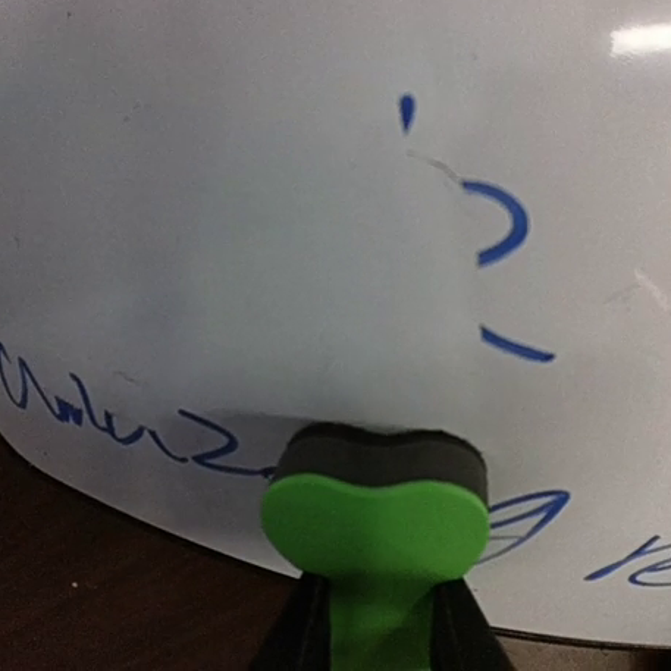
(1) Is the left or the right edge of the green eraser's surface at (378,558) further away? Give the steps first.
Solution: Normal (right, down, forward): (-0.18, 0.33, -0.93)
Result: left
